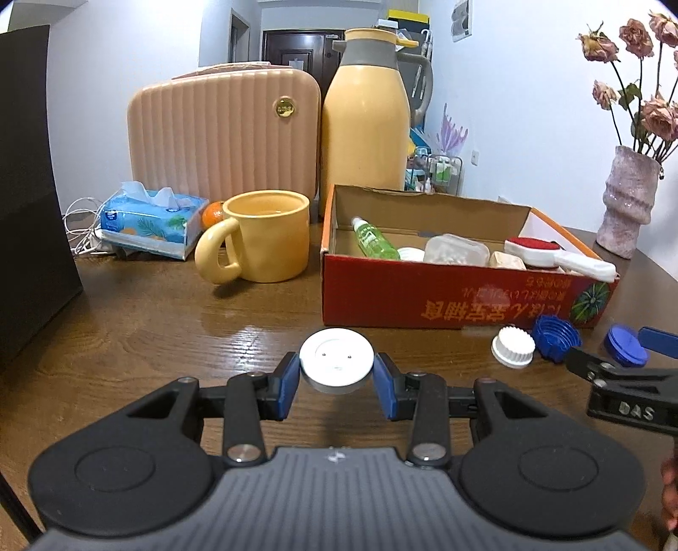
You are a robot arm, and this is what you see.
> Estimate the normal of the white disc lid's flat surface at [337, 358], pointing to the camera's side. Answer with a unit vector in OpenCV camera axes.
(-0.01, -0.82, -0.58)
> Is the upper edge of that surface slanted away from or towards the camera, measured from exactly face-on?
away
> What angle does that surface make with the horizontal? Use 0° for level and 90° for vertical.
6°
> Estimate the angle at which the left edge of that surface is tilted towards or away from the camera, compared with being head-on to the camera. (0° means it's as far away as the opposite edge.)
away by 1°
